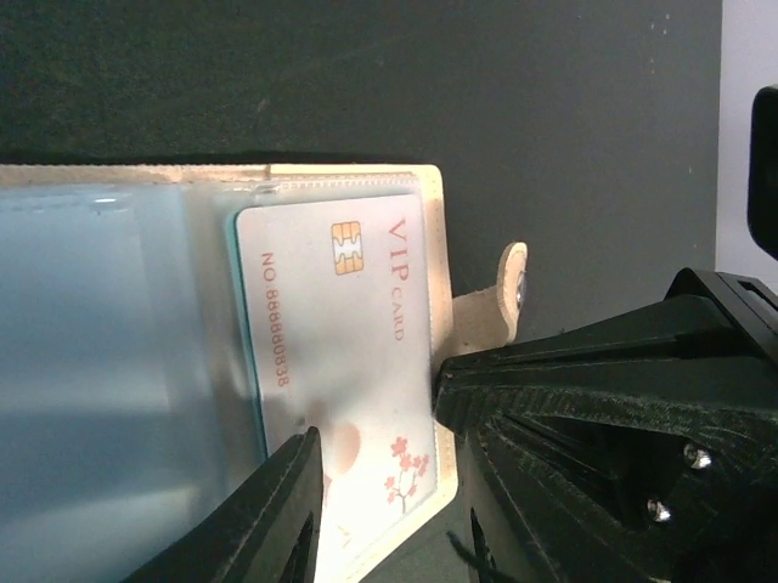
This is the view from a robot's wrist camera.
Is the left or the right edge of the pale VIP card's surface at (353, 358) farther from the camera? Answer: The right edge.
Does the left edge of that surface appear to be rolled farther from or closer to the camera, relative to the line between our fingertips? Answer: Closer to the camera.
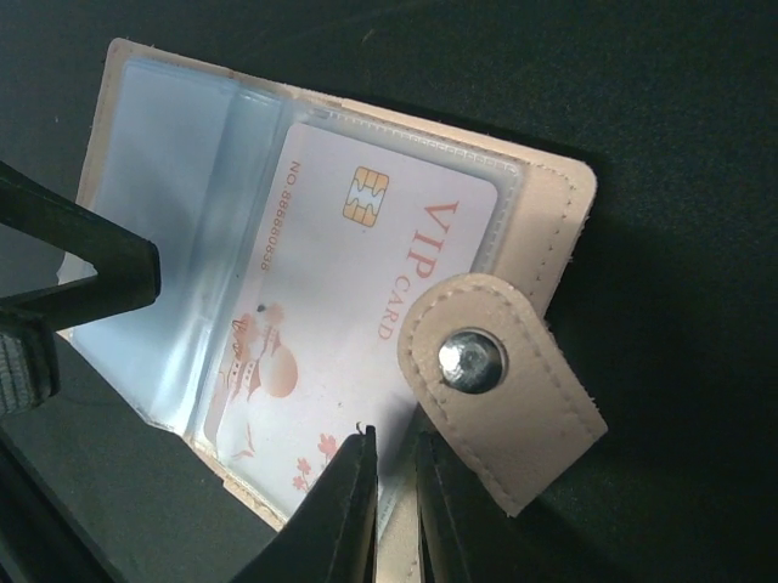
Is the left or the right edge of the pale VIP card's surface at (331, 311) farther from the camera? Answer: The left edge.
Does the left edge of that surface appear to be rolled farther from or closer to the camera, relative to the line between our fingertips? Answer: Farther from the camera.
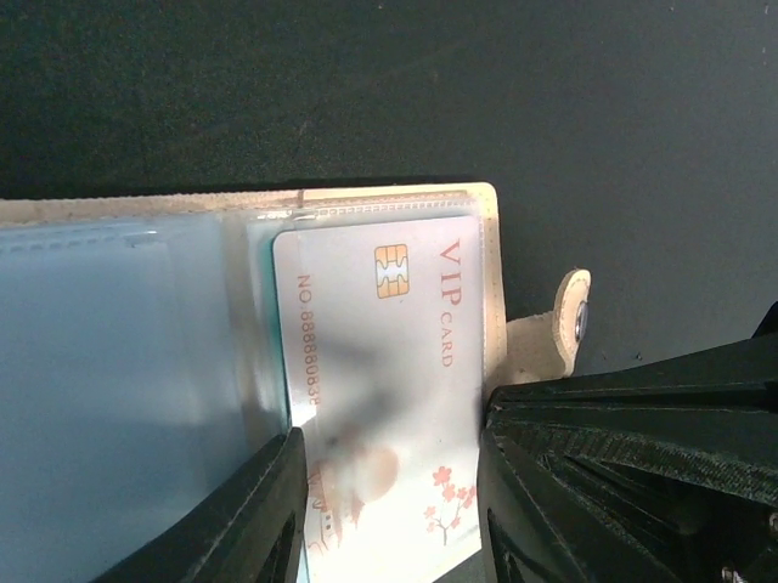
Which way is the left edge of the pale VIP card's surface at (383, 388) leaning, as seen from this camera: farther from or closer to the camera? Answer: Closer to the camera.
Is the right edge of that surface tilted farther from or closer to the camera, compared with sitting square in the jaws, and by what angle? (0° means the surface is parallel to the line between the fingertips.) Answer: Farther from the camera by 38 degrees.
